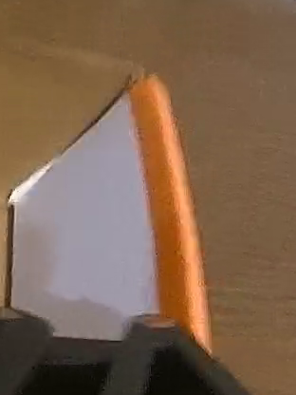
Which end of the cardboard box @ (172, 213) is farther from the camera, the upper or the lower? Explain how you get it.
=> Ends: lower (189, 353); upper (142, 76)
Axis, upper to lower (right, down, forward): x=0.17, y=0.83, z=-0.53
Result: the upper end
